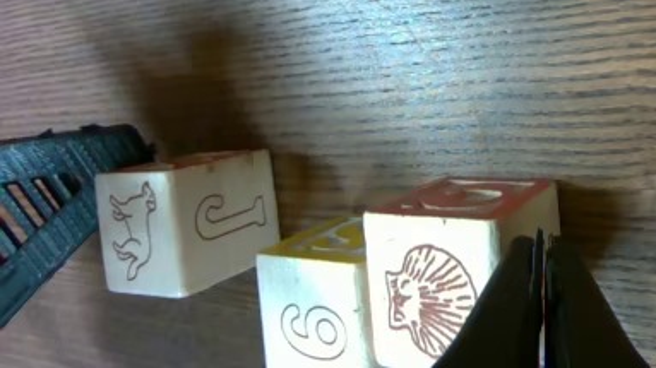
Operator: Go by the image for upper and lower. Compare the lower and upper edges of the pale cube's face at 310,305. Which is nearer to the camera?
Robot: upper
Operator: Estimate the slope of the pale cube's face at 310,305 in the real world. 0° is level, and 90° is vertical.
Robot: 1°
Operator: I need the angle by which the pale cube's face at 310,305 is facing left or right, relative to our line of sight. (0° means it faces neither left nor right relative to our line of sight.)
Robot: left by 46°
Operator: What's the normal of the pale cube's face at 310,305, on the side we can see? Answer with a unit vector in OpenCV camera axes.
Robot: (-0.67, 0.21, -0.71)
